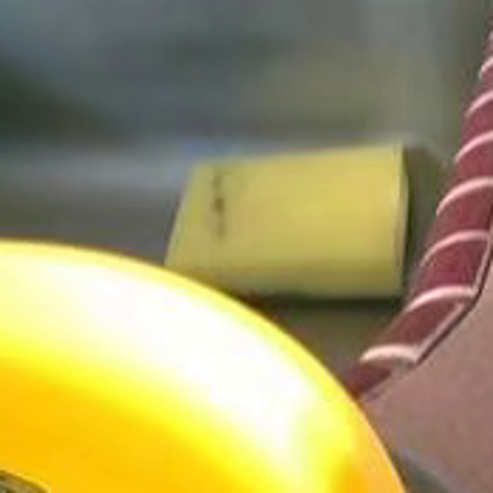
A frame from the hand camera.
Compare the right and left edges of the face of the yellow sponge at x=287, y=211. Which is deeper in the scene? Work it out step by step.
Normal (right, down, forward): x=-0.26, y=-0.64, z=-0.72
Result: Left.
